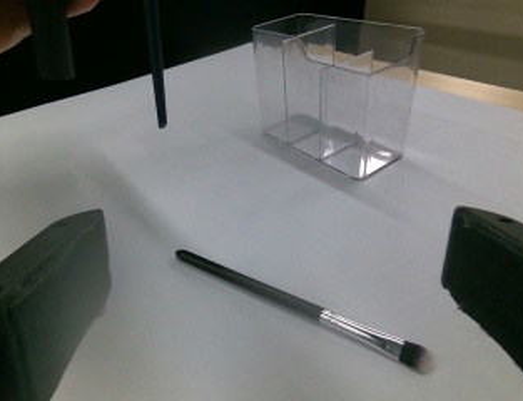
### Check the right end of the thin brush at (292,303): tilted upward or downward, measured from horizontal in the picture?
downward

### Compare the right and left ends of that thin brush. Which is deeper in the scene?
the left end

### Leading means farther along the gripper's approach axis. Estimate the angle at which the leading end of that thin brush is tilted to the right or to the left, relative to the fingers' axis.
to the left by 57°

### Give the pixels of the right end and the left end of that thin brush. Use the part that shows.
(428,364) and (176,250)

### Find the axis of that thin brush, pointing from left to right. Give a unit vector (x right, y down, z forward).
[0.86, 0.27, -0.44]

